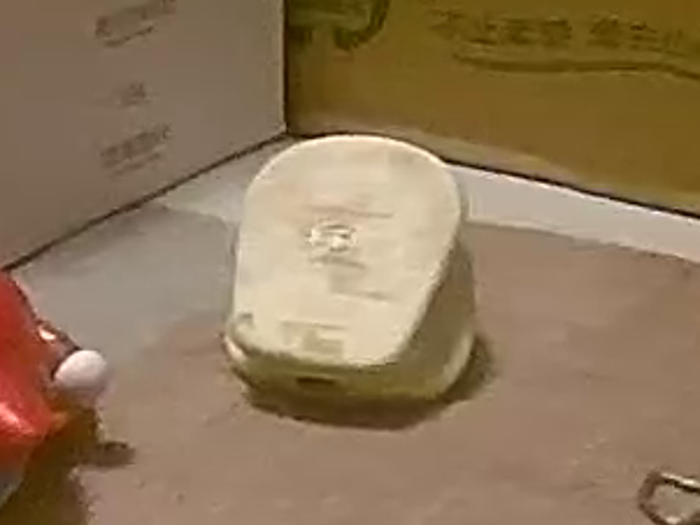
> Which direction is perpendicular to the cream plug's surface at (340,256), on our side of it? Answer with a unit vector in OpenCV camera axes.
x=-0.20, y=-0.45, z=-0.87
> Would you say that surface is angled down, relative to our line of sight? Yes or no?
No.
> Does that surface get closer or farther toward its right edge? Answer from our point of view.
Closer.
